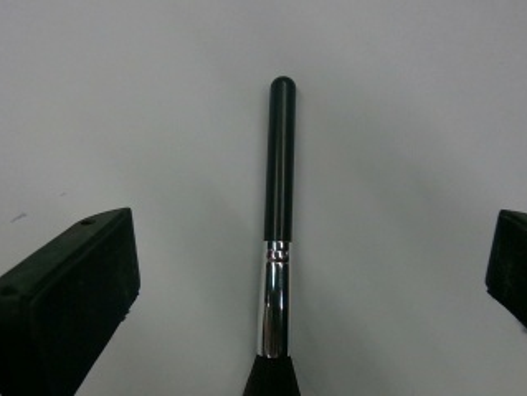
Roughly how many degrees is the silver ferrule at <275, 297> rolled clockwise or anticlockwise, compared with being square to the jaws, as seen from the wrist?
Clockwise by 4 degrees.
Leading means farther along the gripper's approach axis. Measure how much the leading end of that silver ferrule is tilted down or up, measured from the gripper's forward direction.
Up by 63 degrees.
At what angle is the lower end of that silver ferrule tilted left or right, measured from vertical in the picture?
Left by 3 degrees.
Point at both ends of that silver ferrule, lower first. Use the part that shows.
<271, 357> and <278, 242>
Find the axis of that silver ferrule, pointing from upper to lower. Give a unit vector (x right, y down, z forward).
(-0.07, 0.98, -0.17)
